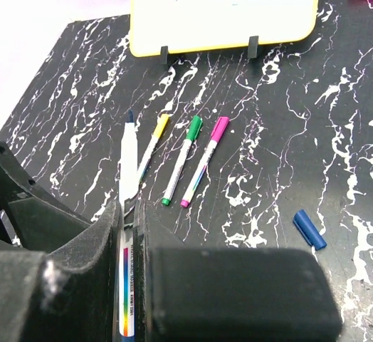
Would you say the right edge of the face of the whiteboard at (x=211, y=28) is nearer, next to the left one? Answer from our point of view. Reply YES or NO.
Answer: YES
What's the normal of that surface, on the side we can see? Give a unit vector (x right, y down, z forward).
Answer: (-0.38, 0.05, -0.92)
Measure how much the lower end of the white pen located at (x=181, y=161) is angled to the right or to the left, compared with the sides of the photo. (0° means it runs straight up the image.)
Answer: Left by 21°.
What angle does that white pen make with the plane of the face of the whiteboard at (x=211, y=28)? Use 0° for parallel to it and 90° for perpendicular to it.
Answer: 29°.
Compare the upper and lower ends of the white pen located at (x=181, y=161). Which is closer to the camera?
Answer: Lower.
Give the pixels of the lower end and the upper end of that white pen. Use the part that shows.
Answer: (x=164, y=204) and (x=198, y=116)
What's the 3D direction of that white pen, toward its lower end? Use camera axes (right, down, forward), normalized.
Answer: (-0.33, 0.88, -0.34)
